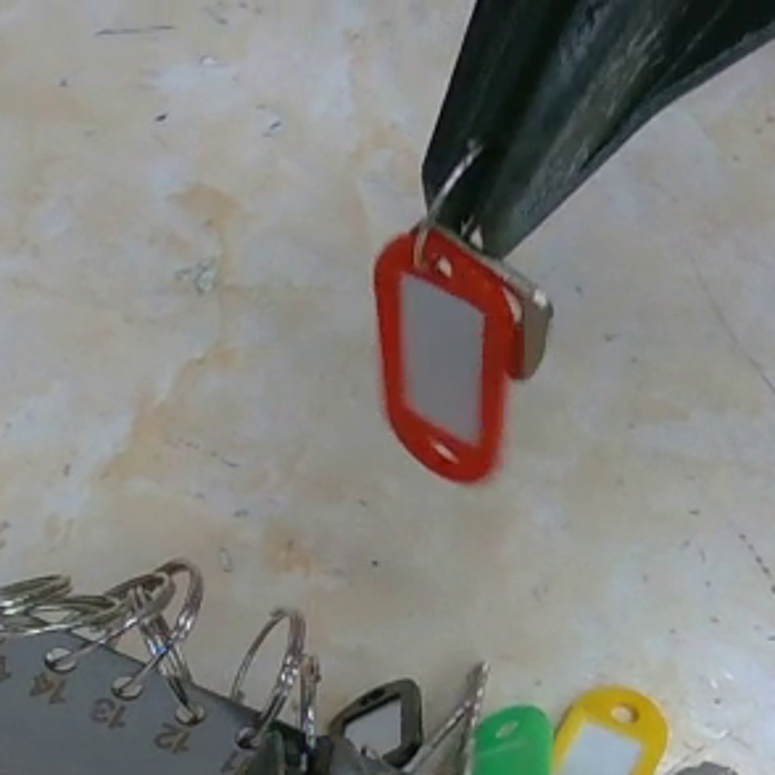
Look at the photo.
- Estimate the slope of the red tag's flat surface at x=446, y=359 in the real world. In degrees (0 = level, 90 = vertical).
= 73 degrees
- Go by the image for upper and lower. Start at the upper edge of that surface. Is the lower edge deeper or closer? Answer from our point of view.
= deeper
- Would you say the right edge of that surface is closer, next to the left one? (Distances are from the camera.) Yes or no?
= yes
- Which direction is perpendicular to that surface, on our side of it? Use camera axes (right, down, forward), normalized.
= [-0.44, 0.53, -0.73]
